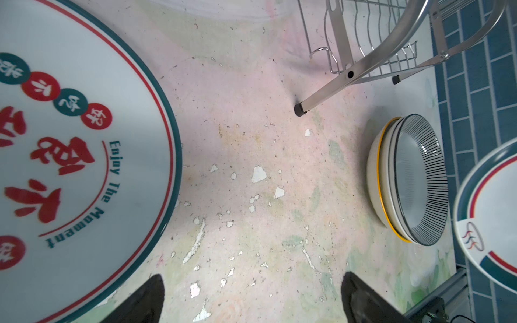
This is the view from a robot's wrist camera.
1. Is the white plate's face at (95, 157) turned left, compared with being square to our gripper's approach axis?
no
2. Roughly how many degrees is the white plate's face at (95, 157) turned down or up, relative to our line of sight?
up by 9°
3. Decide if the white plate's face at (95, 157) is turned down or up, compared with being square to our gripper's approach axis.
up
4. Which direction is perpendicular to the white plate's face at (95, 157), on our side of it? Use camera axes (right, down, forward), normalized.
(0.53, -0.15, -0.84)
